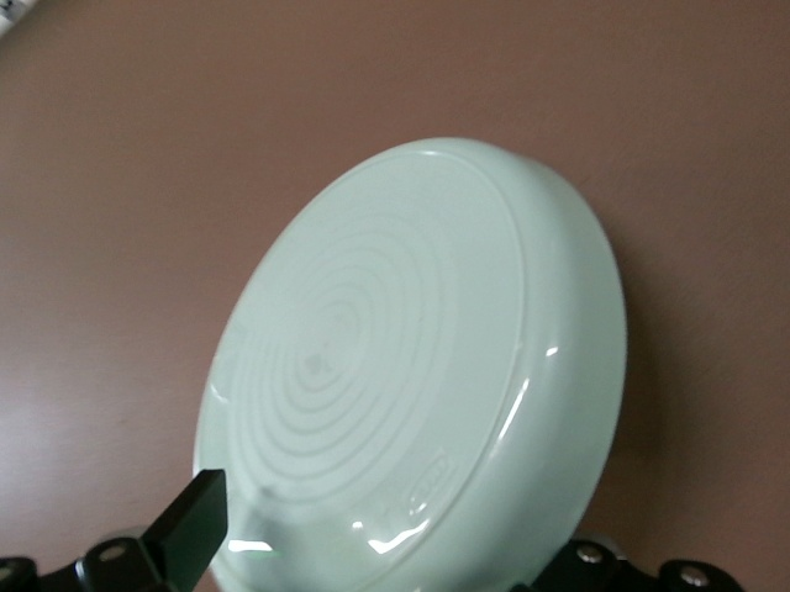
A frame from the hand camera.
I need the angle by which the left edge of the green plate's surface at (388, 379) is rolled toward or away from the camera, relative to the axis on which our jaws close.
away by 40°
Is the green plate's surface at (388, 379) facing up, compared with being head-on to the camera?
yes
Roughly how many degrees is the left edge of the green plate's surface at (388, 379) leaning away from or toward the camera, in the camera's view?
away by 44°
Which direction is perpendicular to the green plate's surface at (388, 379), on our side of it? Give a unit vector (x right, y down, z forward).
(-0.66, -0.39, -0.64)
